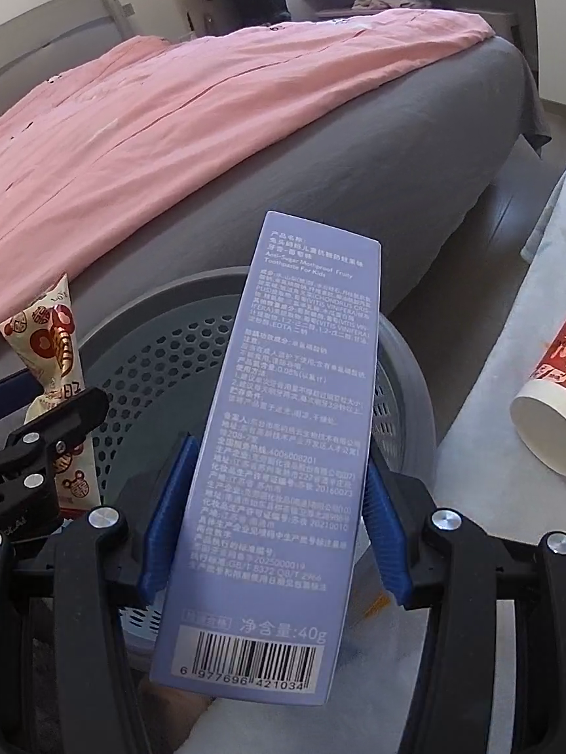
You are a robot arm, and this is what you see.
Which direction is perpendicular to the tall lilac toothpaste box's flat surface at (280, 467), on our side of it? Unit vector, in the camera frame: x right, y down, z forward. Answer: x=0.16, y=-0.44, z=-0.89
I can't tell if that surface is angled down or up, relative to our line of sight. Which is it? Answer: Up.
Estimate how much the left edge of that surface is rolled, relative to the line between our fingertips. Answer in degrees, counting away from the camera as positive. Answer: -8
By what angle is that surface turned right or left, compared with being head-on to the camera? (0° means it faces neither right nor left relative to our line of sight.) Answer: Right by 9°.
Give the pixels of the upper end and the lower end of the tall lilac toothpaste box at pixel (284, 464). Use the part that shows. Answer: (322, 219) and (239, 702)
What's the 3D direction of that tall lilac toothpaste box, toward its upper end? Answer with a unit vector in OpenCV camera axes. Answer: x=0.16, y=-0.87, z=0.46
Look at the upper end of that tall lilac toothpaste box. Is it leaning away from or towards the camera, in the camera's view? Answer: Away from the camera.
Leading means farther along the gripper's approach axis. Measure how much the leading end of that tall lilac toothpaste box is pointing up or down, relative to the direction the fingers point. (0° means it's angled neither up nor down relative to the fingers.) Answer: Up by 42°.
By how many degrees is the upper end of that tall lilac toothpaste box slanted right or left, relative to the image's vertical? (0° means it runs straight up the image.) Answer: Right by 10°.
